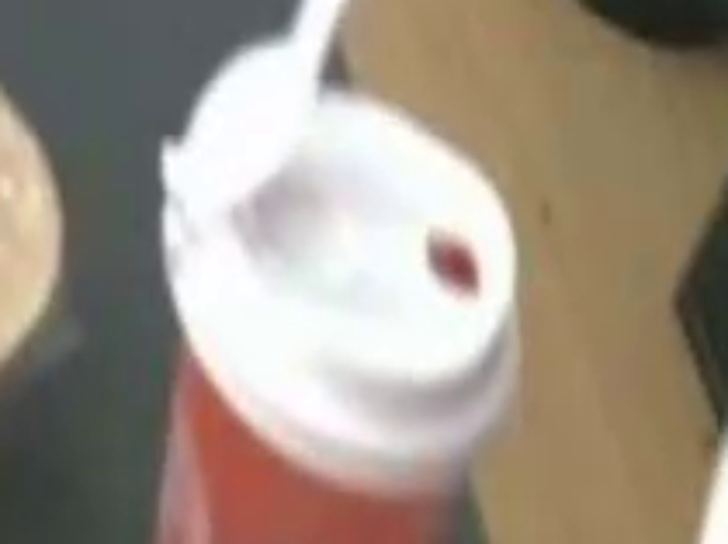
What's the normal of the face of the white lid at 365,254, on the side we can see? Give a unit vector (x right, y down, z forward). x=0.26, y=-0.70, z=-0.66
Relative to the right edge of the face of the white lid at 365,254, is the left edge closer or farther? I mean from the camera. closer
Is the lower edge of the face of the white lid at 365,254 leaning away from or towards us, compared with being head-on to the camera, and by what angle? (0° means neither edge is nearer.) towards us by 47 degrees
